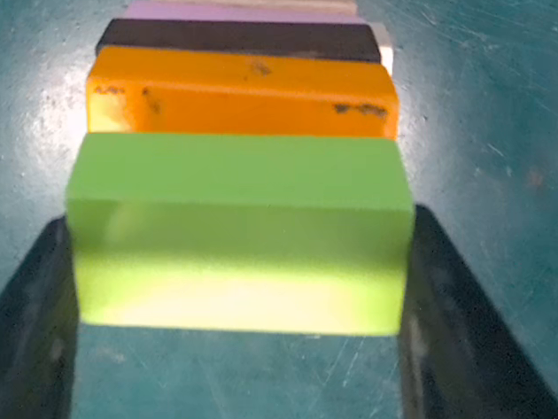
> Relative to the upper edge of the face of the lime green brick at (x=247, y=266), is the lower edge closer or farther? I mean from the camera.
Farther.
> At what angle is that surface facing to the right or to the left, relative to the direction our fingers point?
To the left by 4°.
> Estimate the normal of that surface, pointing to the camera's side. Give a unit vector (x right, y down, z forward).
(0.03, 0.61, -0.79)
